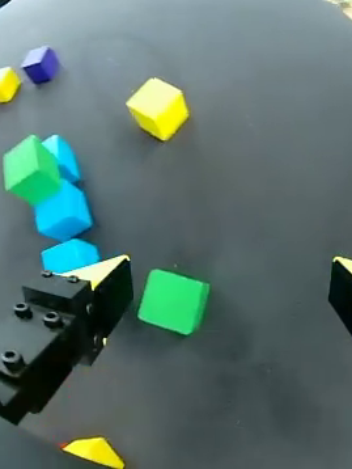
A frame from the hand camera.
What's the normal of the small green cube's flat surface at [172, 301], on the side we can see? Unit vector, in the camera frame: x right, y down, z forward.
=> [-0.22, -0.19, -0.96]
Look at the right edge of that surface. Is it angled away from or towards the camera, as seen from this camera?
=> Towards.
